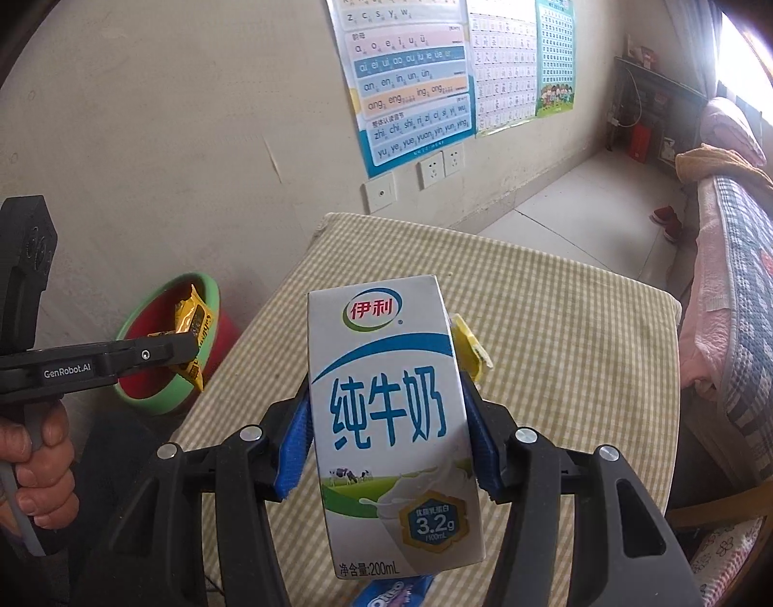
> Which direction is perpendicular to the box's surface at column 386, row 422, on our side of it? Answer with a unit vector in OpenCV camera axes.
[-0.08, -0.41, -0.91]
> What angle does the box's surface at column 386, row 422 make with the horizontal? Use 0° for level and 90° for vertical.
14 degrees.
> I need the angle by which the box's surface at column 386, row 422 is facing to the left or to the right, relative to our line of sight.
5 degrees to the left.
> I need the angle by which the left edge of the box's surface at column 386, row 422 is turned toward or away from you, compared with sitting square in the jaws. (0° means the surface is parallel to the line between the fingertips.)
5 degrees away from me.
